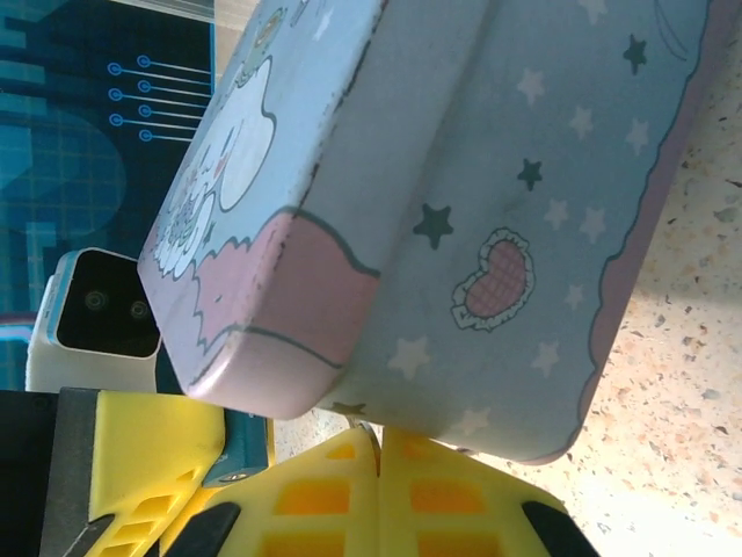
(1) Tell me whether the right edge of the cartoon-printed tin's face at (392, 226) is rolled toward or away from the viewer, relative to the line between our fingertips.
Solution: away from the viewer
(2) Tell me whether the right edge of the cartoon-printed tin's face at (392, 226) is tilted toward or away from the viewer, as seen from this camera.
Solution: away from the viewer
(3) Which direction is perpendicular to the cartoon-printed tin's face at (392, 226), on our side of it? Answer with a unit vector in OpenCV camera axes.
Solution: [0.41, 0.22, -0.89]
